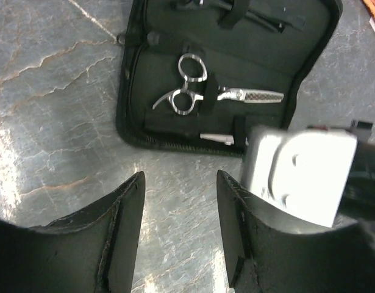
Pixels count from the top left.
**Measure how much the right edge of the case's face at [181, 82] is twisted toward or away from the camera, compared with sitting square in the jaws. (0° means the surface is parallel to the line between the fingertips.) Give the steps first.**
Normal (right, down, forward): (0.48, 0.15, -0.87)
Line between the fingertips: (1.00, -0.01, 0.01)
Result: away from the camera by 28 degrees

